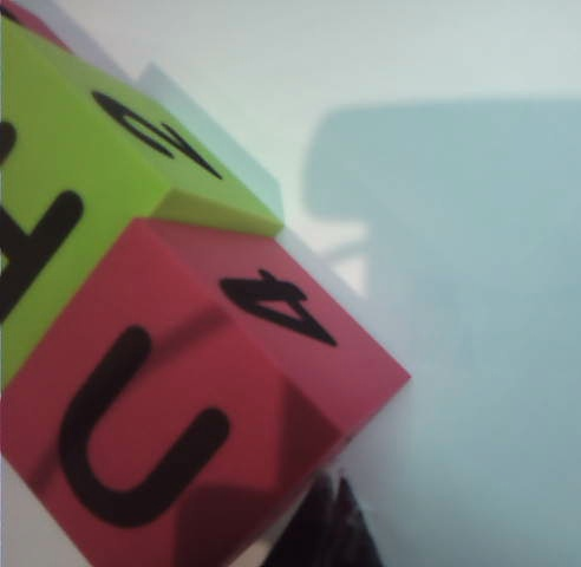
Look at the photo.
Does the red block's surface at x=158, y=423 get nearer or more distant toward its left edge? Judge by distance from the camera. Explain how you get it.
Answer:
Normal (right, down, forward): x=-0.36, y=-0.04, z=-0.93
Result: more distant
